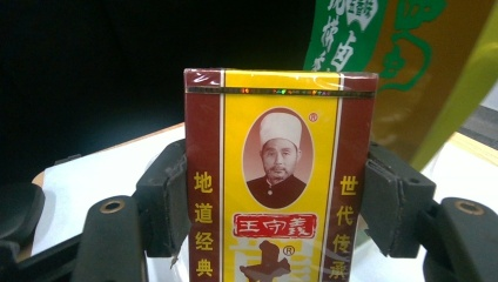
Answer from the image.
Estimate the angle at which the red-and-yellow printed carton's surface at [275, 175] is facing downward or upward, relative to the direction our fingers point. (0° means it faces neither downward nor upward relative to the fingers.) 6° up
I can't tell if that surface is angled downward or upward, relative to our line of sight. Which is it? down
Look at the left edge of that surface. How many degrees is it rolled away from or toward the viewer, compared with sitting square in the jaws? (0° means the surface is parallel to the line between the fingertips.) 0°
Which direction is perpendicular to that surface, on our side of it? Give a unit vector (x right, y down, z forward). (0.01, 0.21, -0.98)
